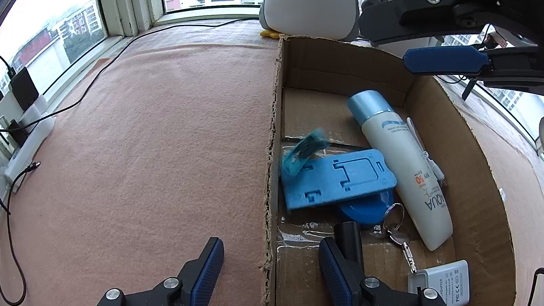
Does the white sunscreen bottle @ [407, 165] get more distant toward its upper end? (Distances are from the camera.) Yes.
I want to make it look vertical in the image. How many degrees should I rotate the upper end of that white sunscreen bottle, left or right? Turn it 27 degrees right.
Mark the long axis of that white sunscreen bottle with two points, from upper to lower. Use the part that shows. [360, 89] and [440, 246]
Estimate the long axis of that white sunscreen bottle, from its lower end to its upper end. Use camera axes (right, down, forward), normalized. (-0.30, -0.83, 0.48)
